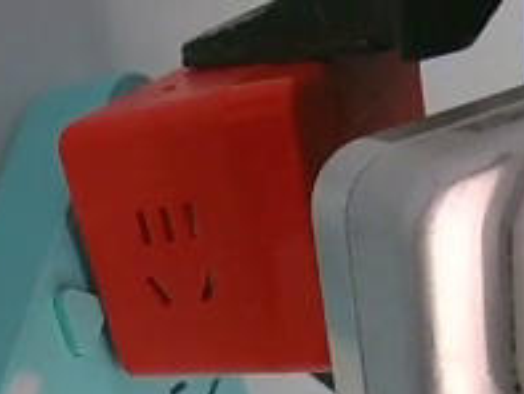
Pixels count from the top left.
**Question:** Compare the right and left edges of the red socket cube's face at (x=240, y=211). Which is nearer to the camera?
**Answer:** the right edge

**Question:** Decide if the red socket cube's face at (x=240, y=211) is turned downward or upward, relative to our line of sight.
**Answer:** downward

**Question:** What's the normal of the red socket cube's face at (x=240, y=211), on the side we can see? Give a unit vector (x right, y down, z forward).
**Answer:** (-0.45, 0.29, -0.85)

